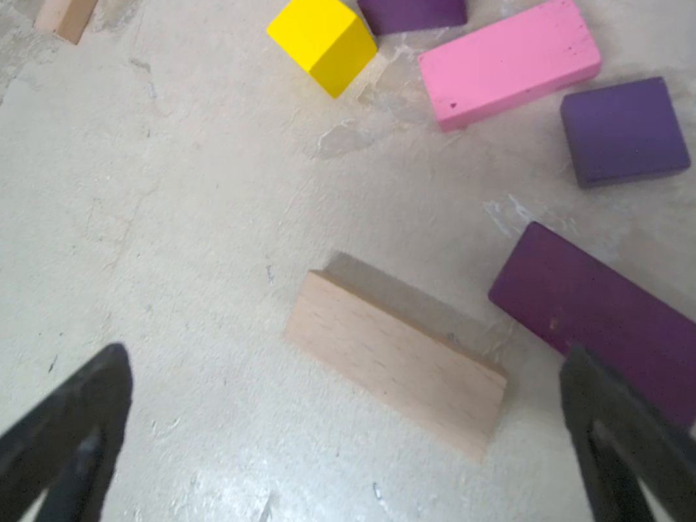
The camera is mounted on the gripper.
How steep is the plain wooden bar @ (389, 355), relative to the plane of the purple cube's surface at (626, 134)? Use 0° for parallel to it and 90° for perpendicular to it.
1°

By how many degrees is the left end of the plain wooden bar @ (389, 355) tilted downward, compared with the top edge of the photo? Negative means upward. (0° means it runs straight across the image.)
-32

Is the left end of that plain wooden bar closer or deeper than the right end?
deeper

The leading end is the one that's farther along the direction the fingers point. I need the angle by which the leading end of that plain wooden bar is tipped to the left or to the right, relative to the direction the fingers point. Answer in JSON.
{"direction": "left", "degrees": 60}

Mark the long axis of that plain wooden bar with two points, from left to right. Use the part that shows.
(295, 297) and (496, 422)

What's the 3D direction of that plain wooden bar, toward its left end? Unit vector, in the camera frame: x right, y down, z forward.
[-0.86, -0.42, 0.30]

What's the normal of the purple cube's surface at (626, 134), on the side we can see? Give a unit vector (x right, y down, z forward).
[-0.33, -0.03, -0.94]

